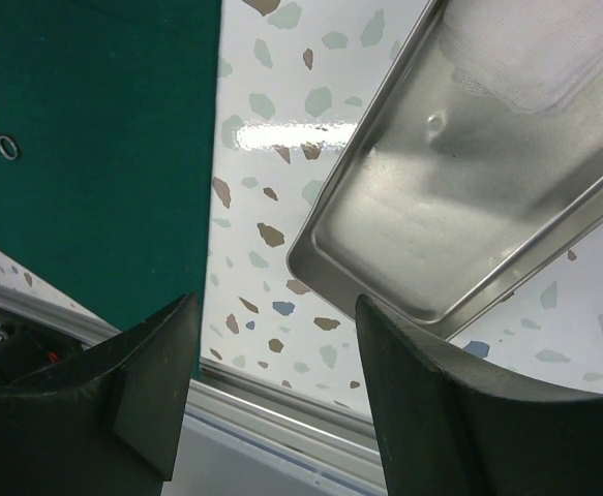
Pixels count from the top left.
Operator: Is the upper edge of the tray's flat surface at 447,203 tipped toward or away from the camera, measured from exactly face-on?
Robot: Toward the camera.
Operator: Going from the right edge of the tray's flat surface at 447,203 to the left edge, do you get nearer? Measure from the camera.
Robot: Nope.
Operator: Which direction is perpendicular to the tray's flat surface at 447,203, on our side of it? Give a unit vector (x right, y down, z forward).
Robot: x=-0.46, y=0.50, z=-0.73
